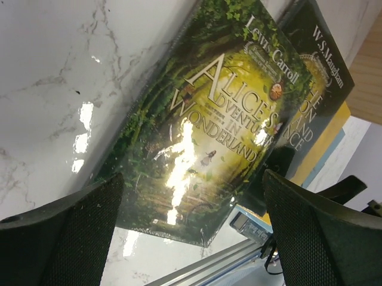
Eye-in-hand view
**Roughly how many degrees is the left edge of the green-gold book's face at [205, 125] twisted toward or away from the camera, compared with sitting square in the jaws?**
28° toward

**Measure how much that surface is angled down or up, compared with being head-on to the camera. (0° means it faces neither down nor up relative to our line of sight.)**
19° down

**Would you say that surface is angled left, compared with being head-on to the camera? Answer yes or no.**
No

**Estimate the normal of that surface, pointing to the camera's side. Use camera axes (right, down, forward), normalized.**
(0.45, 0.34, -0.83)

